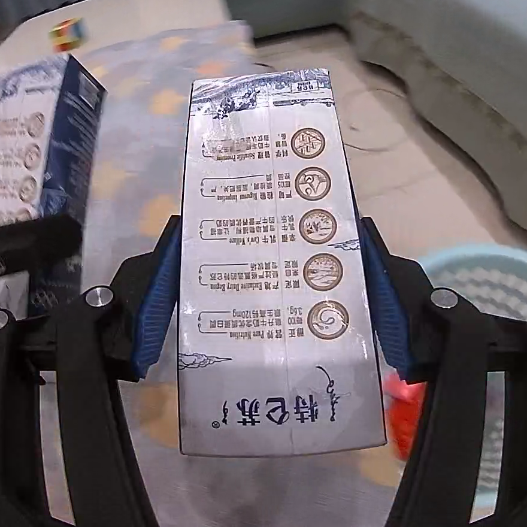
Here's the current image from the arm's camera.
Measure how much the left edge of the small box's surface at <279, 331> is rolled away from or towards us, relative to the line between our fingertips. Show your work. Normal (right, down, forward): (-0.10, -0.29, -0.95)
Line between the fingertips: (1.00, 0.01, -0.03)
Result: Away by 4°
